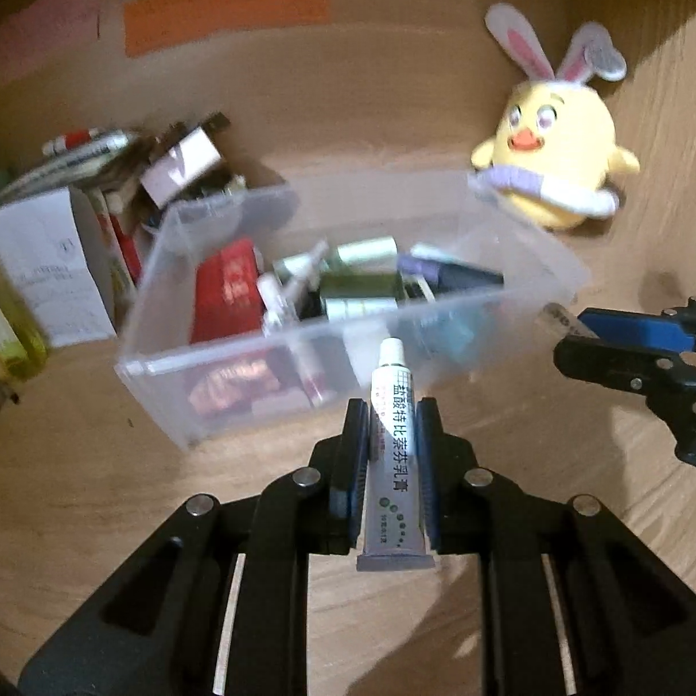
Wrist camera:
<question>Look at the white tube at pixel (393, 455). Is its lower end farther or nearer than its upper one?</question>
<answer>Nearer.</answer>
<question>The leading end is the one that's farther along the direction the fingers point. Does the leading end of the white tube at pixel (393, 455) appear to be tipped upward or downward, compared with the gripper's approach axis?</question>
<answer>Up.</answer>
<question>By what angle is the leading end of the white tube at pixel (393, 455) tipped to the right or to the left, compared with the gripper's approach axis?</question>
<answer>Left by 1 deg.</answer>
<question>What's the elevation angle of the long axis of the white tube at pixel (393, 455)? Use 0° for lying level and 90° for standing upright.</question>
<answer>2 deg.</answer>
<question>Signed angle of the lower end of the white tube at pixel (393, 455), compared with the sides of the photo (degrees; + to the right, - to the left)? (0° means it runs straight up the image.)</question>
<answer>1</answer>
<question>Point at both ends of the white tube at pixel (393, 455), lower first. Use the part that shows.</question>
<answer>(396, 570) and (391, 338)</answer>
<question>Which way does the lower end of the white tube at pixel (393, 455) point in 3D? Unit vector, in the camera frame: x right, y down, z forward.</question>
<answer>(-0.08, 0.73, -0.68)</answer>
